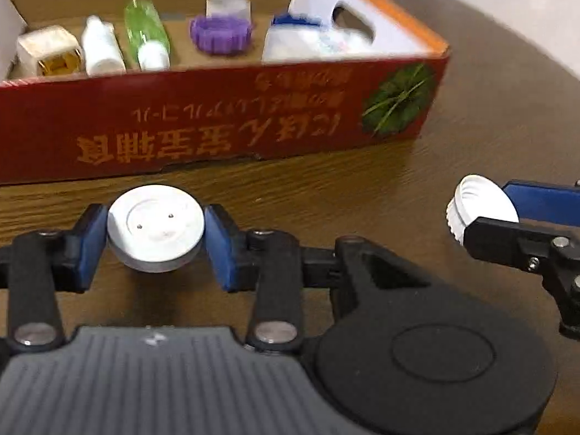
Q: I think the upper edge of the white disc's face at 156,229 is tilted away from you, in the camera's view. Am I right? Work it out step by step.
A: Normal (right, down, forward): [0.23, -0.63, -0.74]
Result: yes
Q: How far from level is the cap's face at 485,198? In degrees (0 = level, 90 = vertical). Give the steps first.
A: Normal (right, down, forward): [0.21, -0.55, -0.81]
Up: [0.20, -0.65, -0.73]
Result: 8°
